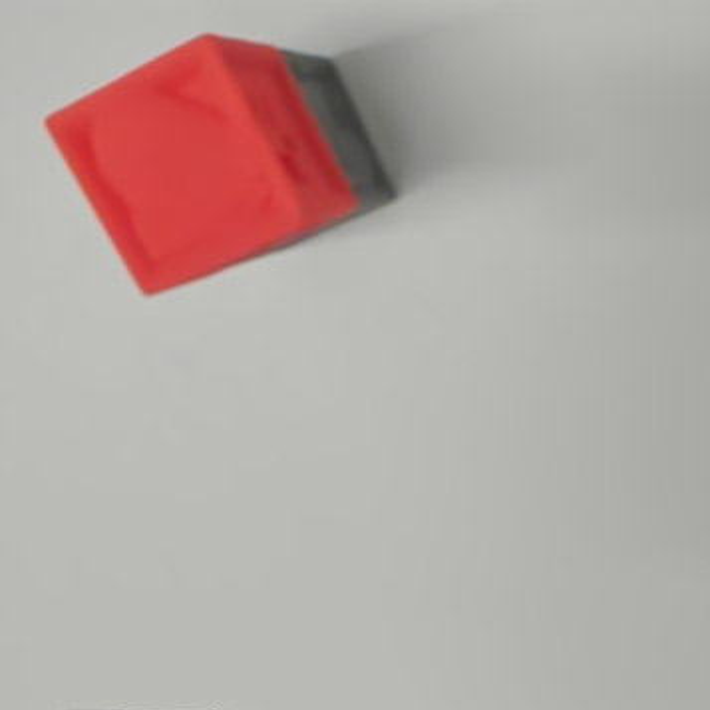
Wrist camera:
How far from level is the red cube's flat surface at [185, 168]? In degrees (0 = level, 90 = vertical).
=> 0 degrees
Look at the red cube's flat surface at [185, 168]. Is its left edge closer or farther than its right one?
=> Farther
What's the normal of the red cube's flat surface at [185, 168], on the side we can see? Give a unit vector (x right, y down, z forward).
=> (-0.29, 0.20, -0.94)
